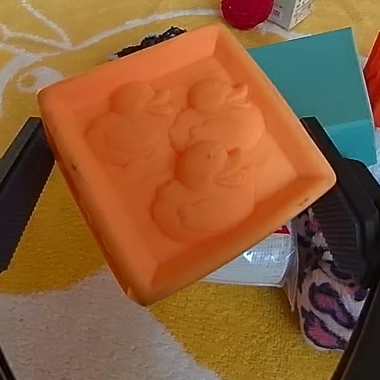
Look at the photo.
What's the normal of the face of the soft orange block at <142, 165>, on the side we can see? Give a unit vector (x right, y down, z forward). [0.14, -0.26, -0.95]
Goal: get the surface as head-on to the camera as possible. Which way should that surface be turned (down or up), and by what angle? Turn it 19 degrees down
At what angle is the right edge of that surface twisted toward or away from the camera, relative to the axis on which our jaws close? 5 degrees away
